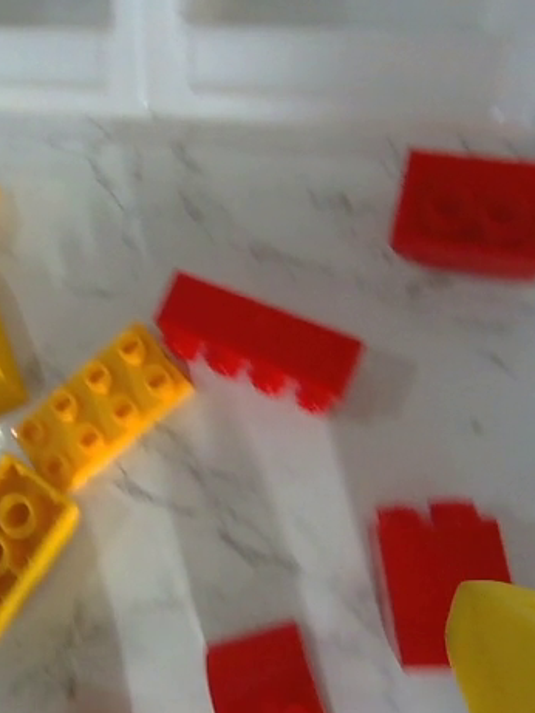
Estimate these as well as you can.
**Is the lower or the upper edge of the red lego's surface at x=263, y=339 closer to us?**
the lower edge

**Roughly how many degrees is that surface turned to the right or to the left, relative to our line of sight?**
to the left by 3°

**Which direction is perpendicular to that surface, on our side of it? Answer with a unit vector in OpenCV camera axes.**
[-0.04, -0.22, -0.98]

